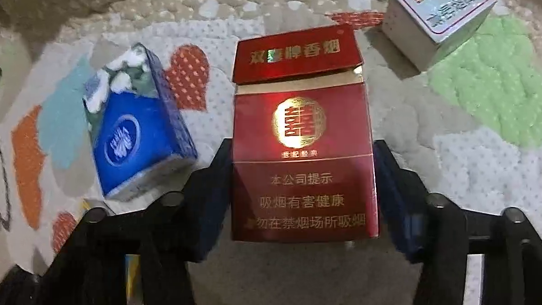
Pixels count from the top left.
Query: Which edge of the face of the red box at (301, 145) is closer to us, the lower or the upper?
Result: The lower edge.
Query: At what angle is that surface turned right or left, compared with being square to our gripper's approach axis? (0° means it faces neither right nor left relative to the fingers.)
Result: Left by 13°.
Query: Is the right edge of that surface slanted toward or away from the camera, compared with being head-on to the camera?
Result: Toward the camera.
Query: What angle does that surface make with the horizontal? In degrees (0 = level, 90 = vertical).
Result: 2°.
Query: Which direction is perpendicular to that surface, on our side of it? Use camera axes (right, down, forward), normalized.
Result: (-0.28, -0.18, -0.94)
